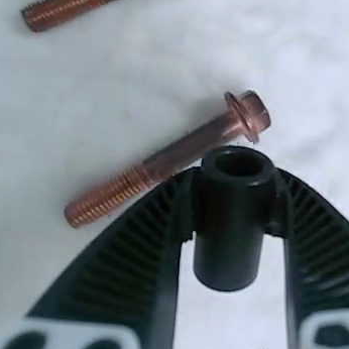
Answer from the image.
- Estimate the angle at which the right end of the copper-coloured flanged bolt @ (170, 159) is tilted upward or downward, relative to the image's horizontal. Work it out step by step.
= Ends: right (263, 103); left (67, 220)
Result: up by 31°
